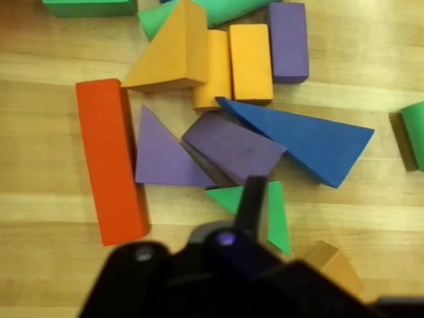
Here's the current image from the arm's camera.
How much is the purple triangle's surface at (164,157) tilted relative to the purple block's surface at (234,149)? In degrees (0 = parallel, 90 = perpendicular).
62°.
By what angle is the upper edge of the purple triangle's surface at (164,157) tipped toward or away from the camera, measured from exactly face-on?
Away from the camera by 5°.
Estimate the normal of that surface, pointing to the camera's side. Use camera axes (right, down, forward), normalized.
x=0.00, y=-0.08, z=-1.00
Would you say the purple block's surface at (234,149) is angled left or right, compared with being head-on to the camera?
Left.
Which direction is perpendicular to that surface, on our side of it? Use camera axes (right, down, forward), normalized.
x=-0.66, y=-0.62, z=-0.43
